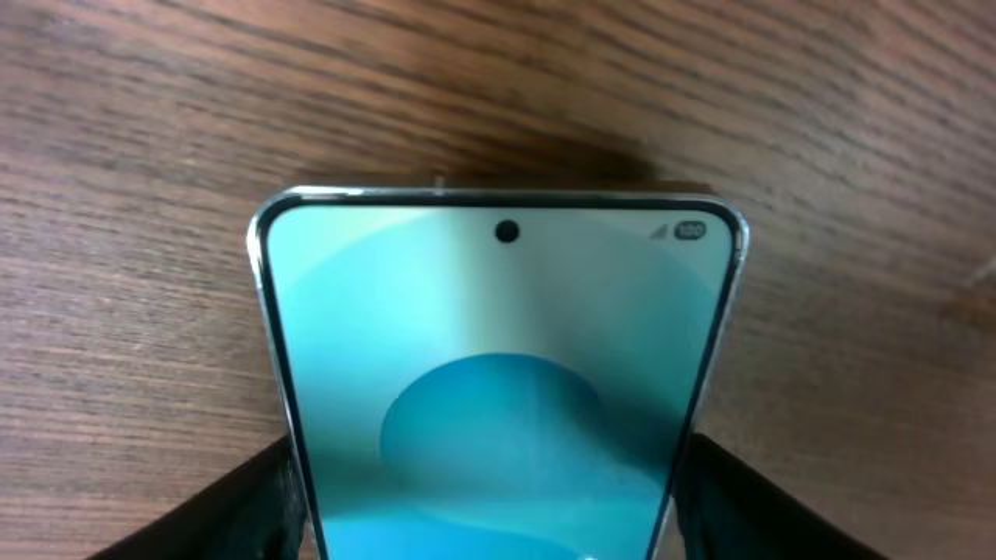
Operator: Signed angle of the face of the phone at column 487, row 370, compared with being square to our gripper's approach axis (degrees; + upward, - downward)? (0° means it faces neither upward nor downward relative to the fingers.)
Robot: 0
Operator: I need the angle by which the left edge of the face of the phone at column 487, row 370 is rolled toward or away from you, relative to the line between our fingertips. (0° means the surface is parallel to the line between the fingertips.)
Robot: 4° toward me
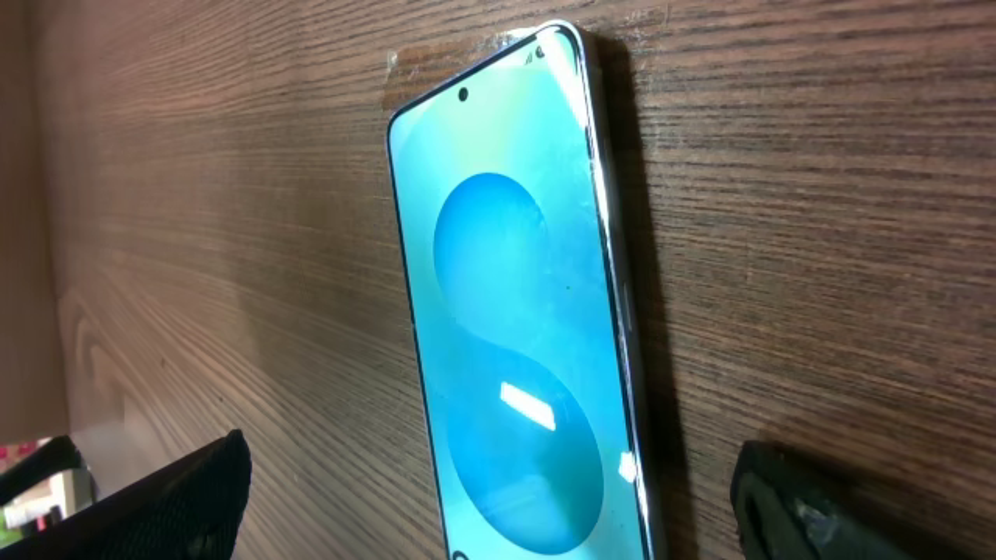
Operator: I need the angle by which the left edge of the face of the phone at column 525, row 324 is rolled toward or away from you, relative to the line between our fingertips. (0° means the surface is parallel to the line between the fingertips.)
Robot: 42° away from me
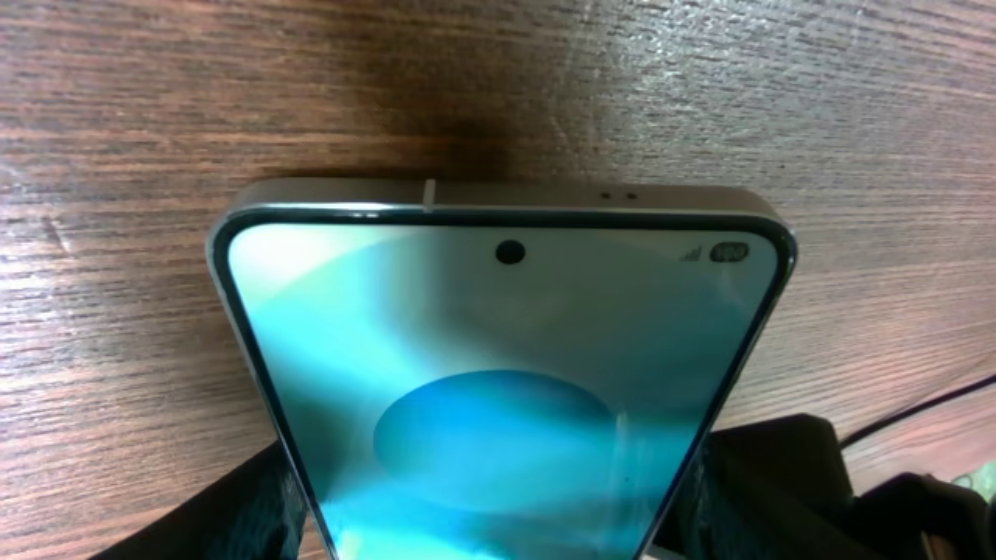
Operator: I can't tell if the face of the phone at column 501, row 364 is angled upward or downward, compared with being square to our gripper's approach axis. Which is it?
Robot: Downward
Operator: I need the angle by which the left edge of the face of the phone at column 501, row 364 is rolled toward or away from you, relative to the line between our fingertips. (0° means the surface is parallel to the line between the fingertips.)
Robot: 3° toward me
